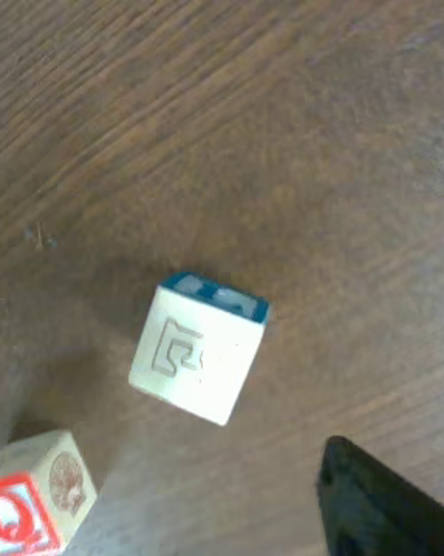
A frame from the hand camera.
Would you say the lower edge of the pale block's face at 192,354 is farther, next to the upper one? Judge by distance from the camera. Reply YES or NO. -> YES
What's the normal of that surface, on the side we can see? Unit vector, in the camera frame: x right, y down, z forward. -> (-0.12, 0.16, -0.98)
